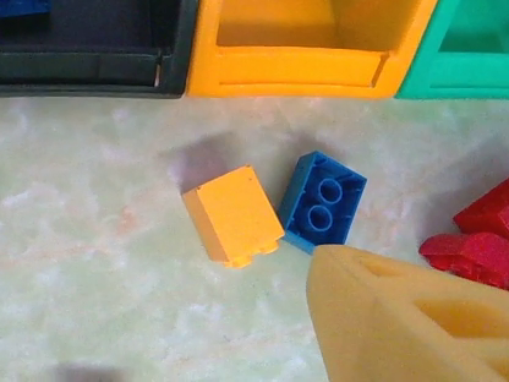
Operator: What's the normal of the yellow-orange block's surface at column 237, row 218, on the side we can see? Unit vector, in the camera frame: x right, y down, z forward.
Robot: [0.35, -0.13, -0.93]
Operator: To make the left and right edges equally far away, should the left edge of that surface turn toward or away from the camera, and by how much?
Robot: Turn it away from the camera by 19°.
